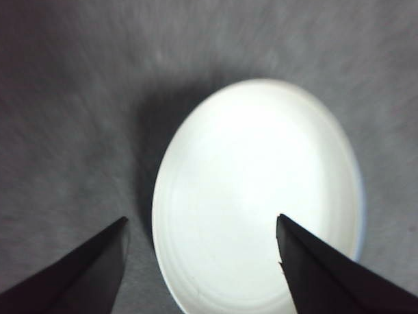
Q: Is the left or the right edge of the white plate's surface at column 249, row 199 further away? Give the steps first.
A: Normal (right, down, forward): x=0.40, y=-0.07, z=-0.91
Result: Right
